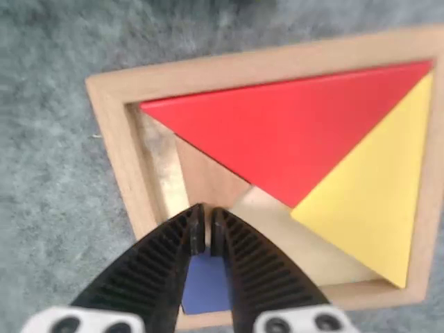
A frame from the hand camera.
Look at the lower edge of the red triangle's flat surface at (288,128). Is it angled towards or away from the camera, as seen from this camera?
Away from the camera
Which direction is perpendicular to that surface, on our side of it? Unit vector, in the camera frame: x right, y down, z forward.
x=0.02, y=0.44, z=-0.90
